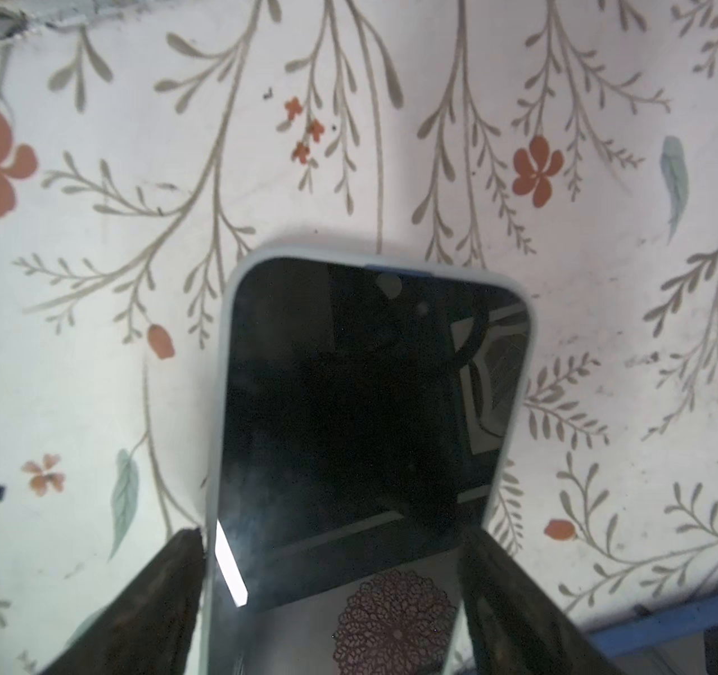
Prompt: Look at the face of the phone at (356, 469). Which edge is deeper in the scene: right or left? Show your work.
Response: Normal (right, down, forward): (0.24, 0.28, -0.93)
Result: right

